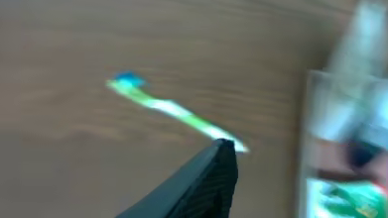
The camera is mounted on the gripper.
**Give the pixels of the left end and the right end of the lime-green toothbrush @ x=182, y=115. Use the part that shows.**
x=110, y=79 and x=249, y=148

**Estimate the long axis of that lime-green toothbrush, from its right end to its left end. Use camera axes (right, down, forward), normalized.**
x=-0.83, y=-0.44, z=0.33

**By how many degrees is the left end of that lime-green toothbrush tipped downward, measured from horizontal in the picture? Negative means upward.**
-26

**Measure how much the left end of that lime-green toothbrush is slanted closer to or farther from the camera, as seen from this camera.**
Farther from the camera by 22°.

